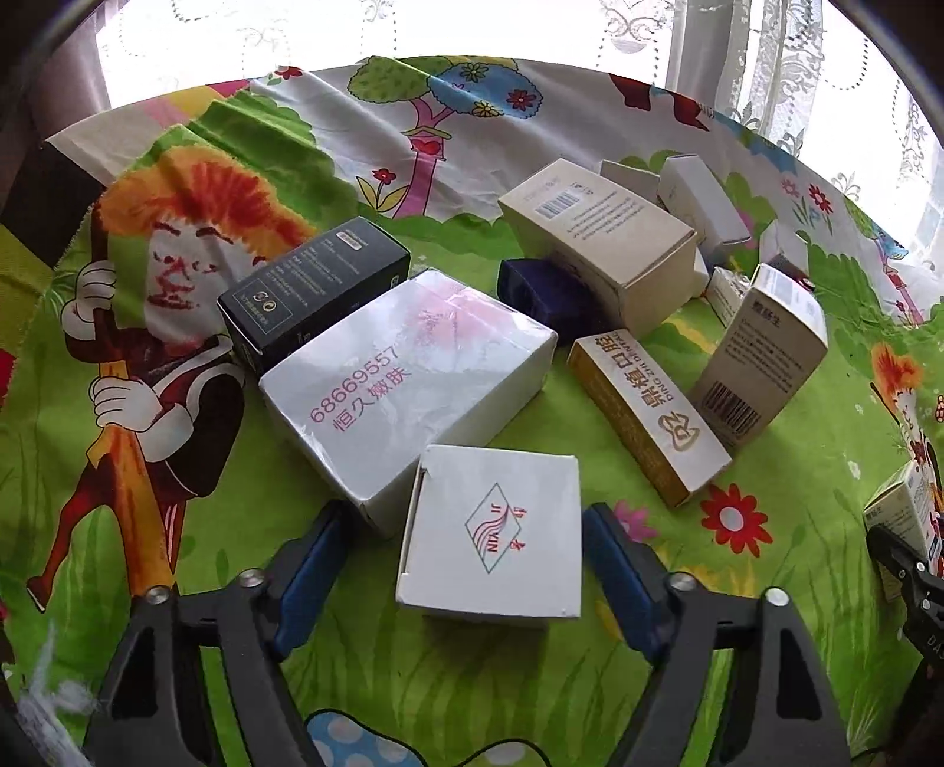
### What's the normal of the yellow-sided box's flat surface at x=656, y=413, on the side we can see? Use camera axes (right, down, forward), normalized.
[0.01, -0.62, -0.79]

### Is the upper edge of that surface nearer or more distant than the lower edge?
more distant

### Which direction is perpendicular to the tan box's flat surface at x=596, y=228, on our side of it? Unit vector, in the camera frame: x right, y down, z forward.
[-0.38, -0.38, -0.84]

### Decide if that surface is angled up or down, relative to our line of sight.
up

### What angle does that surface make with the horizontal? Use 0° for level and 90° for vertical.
28°

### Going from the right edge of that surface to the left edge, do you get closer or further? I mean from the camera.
further

